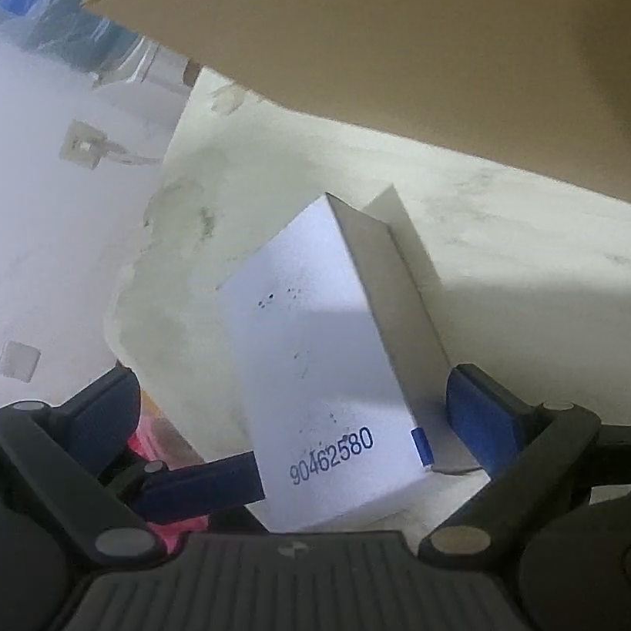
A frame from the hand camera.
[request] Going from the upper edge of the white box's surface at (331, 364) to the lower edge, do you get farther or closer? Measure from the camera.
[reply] closer
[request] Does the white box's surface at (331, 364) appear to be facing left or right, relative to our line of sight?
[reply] left
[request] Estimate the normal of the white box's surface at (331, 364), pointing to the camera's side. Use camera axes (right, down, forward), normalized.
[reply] [-0.68, -0.18, -0.71]
